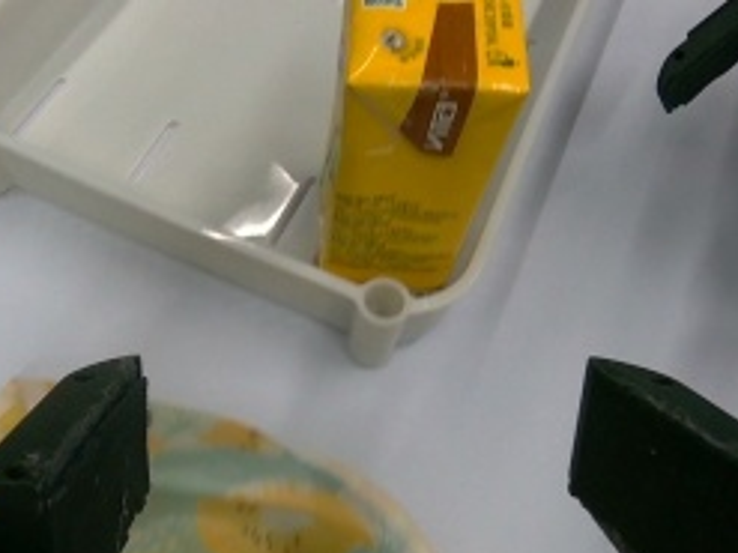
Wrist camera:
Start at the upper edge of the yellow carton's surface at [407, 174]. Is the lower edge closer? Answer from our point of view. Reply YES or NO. NO
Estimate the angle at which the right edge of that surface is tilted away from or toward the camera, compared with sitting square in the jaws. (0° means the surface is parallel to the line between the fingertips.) 4 deg toward the camera
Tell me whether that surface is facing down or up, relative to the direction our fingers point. down
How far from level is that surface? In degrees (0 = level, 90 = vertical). 85 deg
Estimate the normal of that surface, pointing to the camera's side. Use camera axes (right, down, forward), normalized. [-0.01, 0.81, -0.59]
